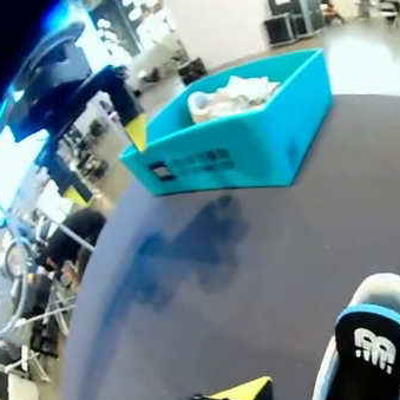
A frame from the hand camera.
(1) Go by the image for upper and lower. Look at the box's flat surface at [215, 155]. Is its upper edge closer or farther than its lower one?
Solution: closer
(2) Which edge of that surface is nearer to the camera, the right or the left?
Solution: the right edge
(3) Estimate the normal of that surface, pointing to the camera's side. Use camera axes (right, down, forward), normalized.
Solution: (-0.43, 0.78, -0.46)
